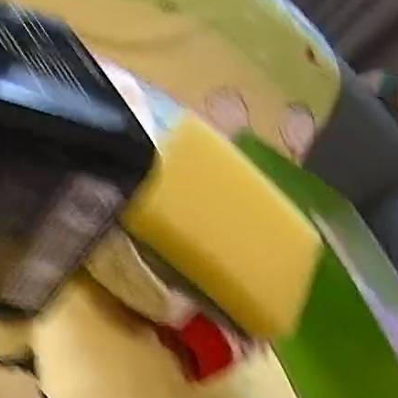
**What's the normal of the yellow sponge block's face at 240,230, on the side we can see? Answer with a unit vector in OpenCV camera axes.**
(0.64, -0.27, -0.72)

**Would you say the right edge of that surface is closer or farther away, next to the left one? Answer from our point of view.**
Farther away.

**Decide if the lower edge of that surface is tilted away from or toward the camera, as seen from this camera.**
Toward the camera.

